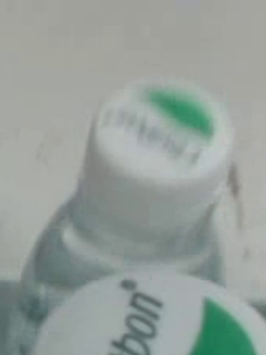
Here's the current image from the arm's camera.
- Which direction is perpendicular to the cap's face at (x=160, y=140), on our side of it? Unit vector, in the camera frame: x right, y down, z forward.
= [0.13, -0.63, -0.77]
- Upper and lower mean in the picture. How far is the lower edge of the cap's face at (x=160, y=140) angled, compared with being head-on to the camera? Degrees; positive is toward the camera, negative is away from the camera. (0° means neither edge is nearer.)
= 41
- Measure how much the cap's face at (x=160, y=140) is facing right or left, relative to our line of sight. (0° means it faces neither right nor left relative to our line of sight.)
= right by 11 degrees
